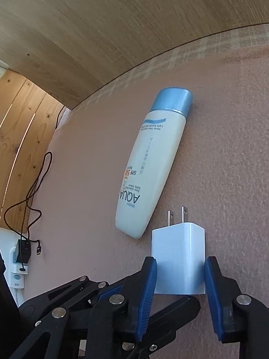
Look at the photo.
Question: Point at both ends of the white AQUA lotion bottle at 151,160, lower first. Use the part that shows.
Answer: 128,236 and 179,86

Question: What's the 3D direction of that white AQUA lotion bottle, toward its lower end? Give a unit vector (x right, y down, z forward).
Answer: (-0.30, 0.95, -0.06)

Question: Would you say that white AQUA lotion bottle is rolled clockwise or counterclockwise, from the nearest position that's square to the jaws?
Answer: CW

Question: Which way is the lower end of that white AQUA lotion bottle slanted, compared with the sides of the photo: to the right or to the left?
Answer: left

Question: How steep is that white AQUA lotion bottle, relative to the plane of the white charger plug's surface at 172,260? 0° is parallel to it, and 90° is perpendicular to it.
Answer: 3 degrees

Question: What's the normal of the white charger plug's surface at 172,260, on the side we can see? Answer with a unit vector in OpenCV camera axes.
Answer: (-0.71, -0.32, -0.63)

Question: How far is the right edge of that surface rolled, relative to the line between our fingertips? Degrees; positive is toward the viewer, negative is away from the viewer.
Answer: 33

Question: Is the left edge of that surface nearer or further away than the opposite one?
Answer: further away

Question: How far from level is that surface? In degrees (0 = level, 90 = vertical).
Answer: 0 degrees

